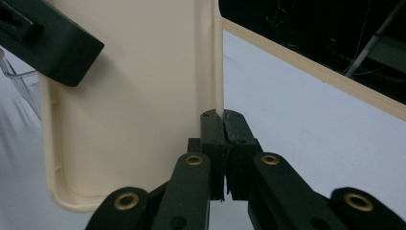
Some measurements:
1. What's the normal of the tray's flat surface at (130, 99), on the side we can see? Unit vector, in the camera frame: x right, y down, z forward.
[0.19, 0.11, -0.98]
